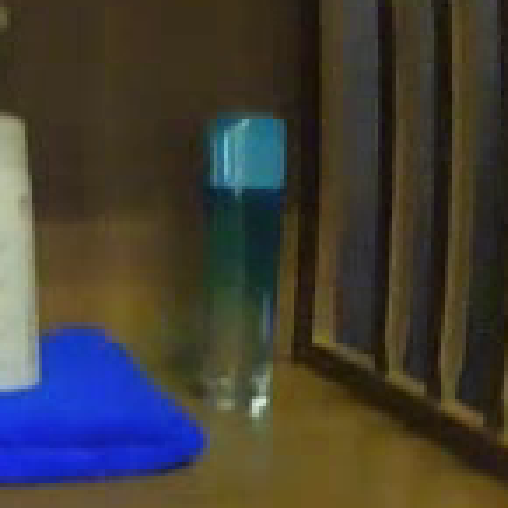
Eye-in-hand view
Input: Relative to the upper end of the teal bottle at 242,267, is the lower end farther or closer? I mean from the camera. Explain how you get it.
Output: Ends: lower 232,417; upper 245,116
Axis, upper to lower (right, down, forward): x=-0.04, y=0.98, z=0.21
Result: farther
